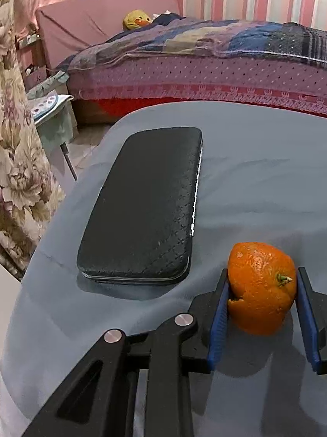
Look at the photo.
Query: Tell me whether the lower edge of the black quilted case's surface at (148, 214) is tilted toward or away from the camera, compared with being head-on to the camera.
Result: toward the camera
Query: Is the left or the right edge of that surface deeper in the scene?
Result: the left edge
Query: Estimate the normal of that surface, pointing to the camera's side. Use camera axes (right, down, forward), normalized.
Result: x=-0.25, y=-0.61, z=-0.76
